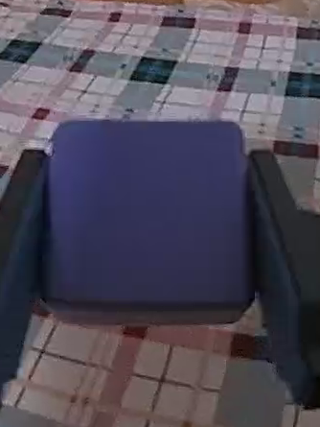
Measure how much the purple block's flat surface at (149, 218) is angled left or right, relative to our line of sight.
left by 3°
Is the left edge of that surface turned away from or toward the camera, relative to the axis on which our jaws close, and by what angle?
away by 4°
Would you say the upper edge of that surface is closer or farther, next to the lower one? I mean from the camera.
farther
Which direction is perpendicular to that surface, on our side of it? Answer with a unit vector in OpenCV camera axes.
[-0.03, -0.29, -0.96]
